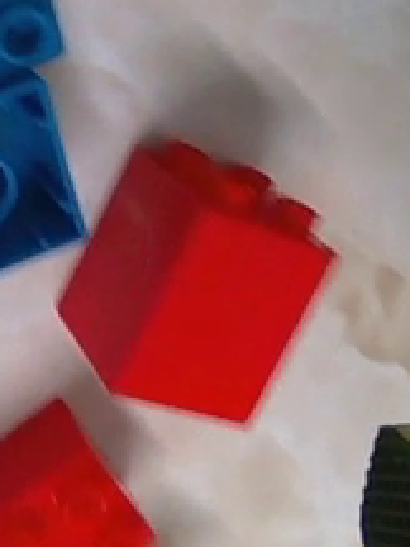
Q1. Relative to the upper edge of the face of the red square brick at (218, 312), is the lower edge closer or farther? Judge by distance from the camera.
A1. farther

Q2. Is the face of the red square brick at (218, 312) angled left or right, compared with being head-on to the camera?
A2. right

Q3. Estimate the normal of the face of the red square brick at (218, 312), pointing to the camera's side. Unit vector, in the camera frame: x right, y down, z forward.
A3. (0.42, 0.45, -0.79)

